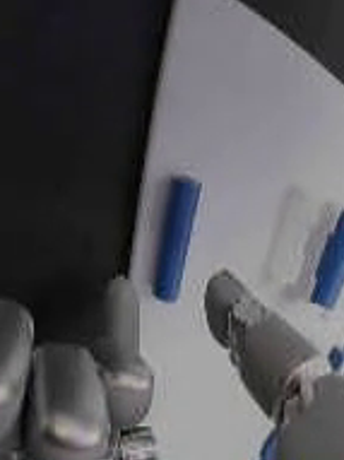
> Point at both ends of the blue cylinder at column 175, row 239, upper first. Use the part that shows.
column 187, row 176 and column 164, row 300
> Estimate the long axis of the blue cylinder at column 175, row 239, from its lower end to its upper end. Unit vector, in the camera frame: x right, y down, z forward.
[0.20, -0.95, -0.25]
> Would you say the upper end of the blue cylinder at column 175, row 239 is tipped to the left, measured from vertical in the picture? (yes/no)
no
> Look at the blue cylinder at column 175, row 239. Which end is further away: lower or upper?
lower
